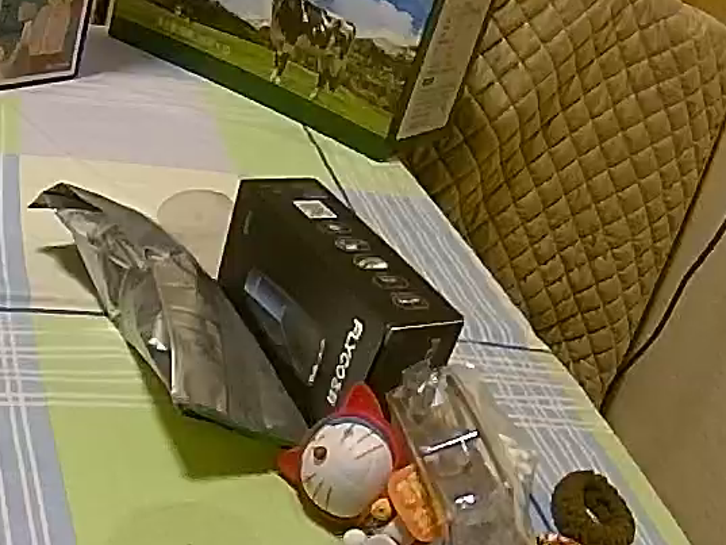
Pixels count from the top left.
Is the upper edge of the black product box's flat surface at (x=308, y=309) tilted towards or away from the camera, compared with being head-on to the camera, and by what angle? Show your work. Normal (right, down, forward): (-0.78, -0.01, -0.63)
Result: Towards the camera by 2°.
